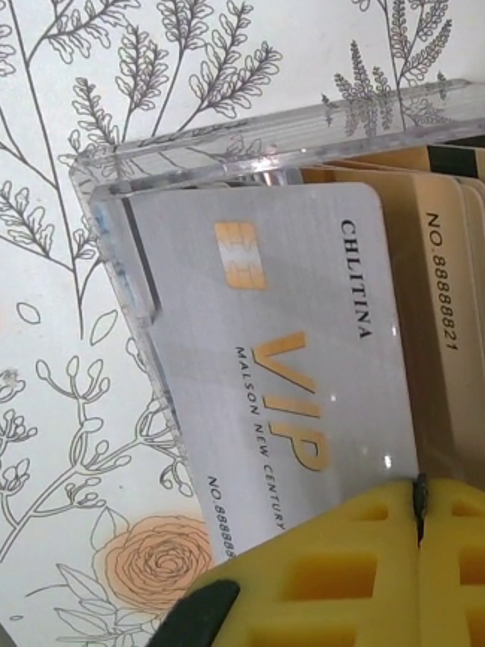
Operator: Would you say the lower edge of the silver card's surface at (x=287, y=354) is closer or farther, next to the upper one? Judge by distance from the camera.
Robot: farther
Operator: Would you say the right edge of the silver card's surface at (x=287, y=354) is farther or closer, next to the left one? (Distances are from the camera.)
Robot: closer
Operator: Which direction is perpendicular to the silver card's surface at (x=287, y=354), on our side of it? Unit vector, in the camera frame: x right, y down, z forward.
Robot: [-0.56, 0.37, -0.74]
